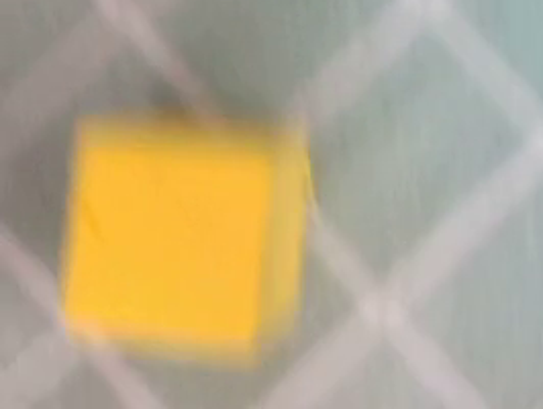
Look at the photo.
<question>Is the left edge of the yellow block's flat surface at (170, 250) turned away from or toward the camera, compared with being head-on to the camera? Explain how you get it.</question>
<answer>Normal (right, down, forward): [-0.23, 0.12, -0.97]
Result: away</answer>
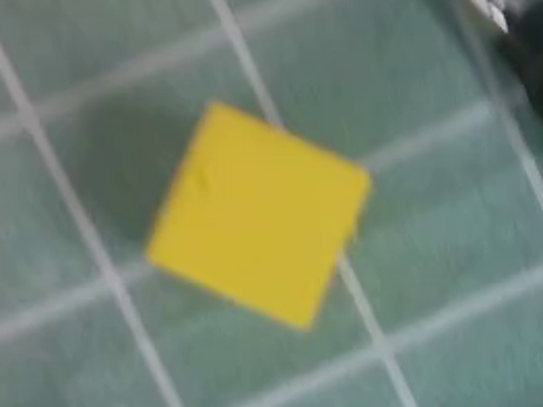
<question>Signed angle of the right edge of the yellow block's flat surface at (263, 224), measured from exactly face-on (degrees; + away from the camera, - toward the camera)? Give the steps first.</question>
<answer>Normal (right, down, forward): [-0.02, -0.07, -1.00]
Result: -2</answer>
